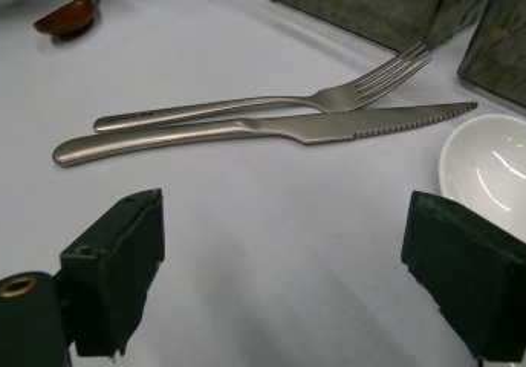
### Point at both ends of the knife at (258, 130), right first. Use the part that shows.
(476, 115) and (50, 145)

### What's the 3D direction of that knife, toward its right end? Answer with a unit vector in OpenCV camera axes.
[1.00, -0.06, -0.06]

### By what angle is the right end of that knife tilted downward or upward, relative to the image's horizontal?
4° up

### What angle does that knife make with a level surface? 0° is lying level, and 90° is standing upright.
0°

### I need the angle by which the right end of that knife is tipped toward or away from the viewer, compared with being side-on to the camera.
5° toward

